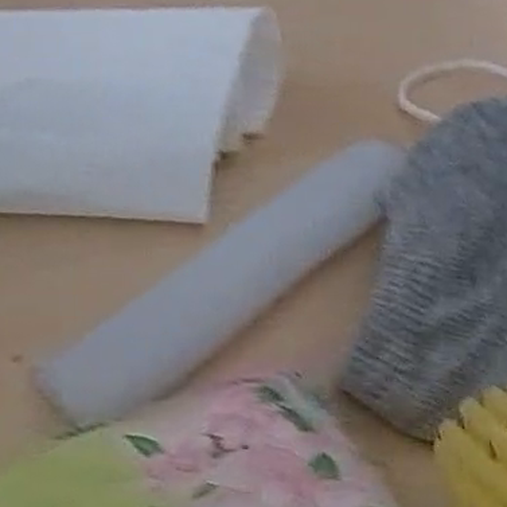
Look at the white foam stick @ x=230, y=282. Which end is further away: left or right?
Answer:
right
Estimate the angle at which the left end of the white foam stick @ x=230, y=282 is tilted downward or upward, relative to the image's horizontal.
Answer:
38 deg down
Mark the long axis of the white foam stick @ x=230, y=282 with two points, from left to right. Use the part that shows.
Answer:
x=64, y=419 and x=404, y=153
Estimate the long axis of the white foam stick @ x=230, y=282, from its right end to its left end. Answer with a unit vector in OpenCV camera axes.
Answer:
[-0.69, 0.52, -0.51]
